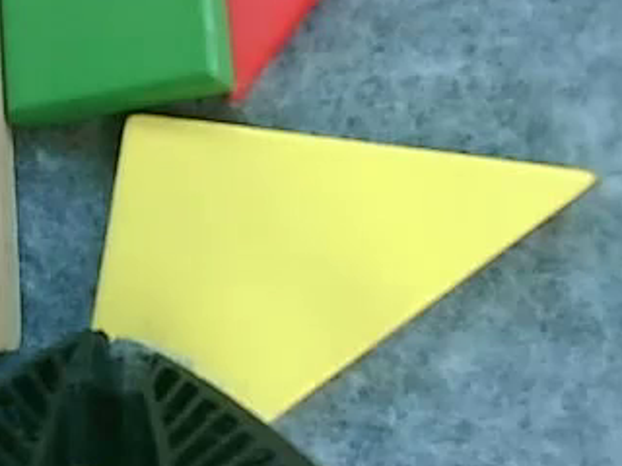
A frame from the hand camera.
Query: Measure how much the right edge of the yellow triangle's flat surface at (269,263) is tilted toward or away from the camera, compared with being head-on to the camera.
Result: Toward by 6 deg
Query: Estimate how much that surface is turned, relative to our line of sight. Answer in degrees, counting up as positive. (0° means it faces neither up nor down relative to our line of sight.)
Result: 2
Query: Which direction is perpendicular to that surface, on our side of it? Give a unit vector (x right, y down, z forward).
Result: (-0.06, -0.06, -1.00)
